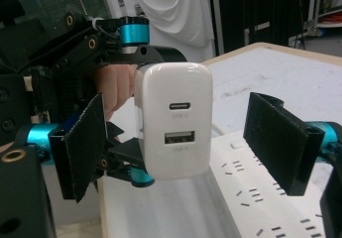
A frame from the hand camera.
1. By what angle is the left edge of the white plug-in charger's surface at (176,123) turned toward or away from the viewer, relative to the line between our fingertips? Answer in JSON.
{"direction": "toward", "degrees": 5}
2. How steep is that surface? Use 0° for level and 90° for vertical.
78°.
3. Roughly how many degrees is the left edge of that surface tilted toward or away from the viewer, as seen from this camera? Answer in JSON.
{"direction": "toward", "degrees": 10}
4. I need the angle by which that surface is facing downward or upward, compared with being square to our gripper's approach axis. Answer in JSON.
{"direction": "down", "degrees": 1}
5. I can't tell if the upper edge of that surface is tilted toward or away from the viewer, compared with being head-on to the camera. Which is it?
Toward.
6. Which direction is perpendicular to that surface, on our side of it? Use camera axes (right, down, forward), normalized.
[0.14, 0.31, -0.94]
